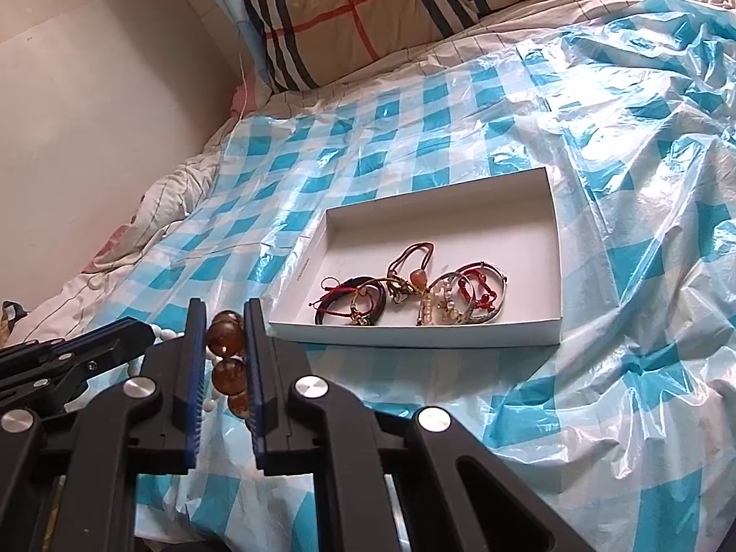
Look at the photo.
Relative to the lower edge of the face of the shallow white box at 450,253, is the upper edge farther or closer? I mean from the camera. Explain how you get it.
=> Normal (right, down, forward): (-0.38, -0.64, -0.66)
Result: farther
